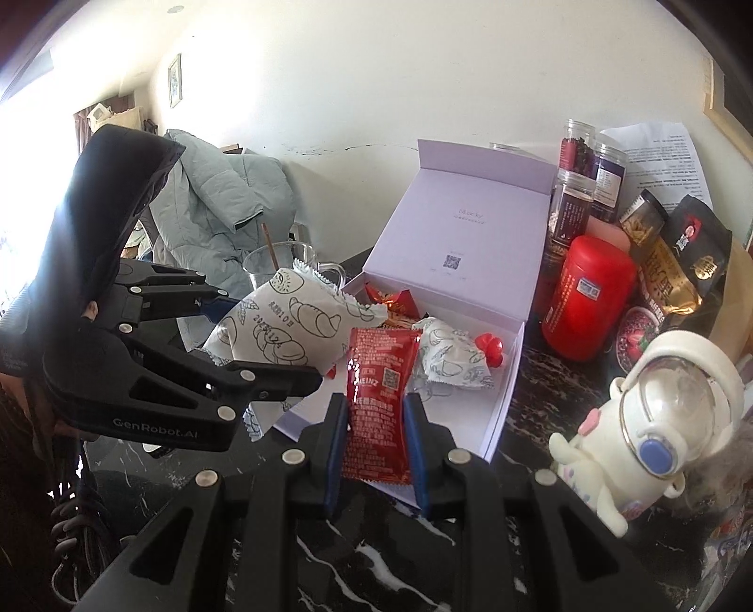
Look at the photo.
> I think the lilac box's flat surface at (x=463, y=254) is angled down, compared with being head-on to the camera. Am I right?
no
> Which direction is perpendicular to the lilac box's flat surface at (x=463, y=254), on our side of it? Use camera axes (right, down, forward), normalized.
x=-0.26, y=-0.43, z=-0.87
